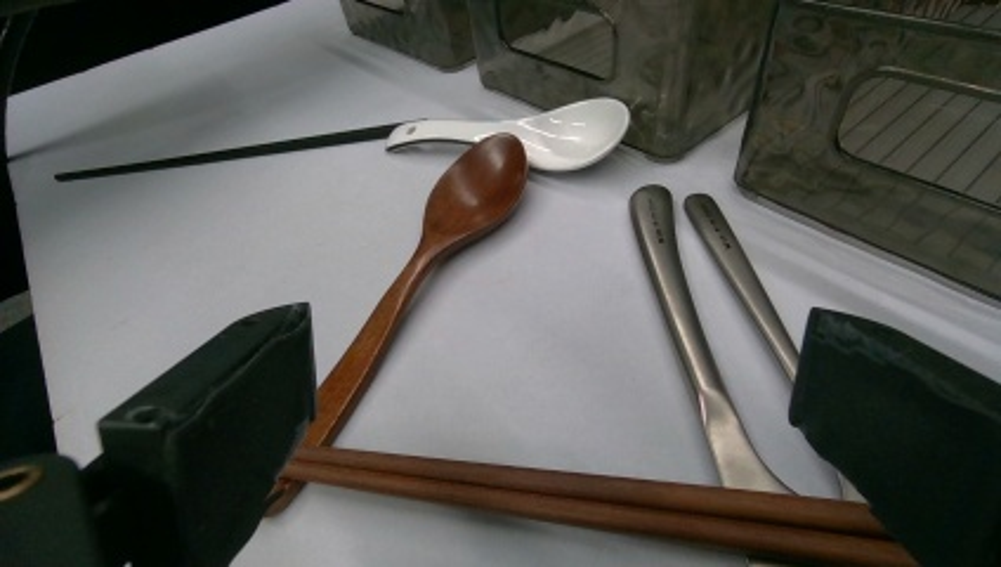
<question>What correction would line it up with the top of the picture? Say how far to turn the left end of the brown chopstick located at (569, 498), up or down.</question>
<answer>Turn it down by 8 degrees</answer>
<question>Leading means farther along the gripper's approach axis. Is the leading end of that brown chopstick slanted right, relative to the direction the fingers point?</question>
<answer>No</answer>
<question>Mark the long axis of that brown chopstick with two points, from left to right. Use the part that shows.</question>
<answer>(287, 459) and (911, 545)</answer>
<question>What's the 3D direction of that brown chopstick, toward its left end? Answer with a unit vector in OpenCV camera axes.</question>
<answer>(-0.97, -0.03, 0.25)</answer>
